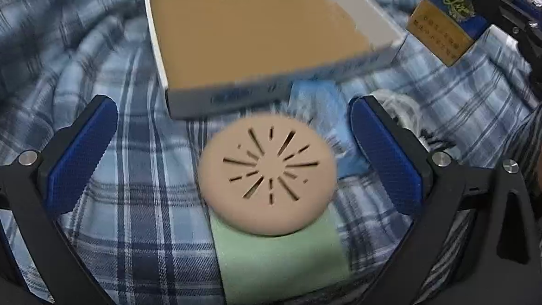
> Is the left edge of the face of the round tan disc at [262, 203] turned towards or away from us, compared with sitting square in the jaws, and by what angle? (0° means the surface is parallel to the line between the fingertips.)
Towards us by 4°
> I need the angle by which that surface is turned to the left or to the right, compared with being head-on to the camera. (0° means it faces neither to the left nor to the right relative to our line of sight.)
To the right by 9°
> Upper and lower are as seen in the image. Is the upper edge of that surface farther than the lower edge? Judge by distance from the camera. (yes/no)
Yes
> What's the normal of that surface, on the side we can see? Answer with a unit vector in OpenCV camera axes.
(0.16, -0.51, -0.85)
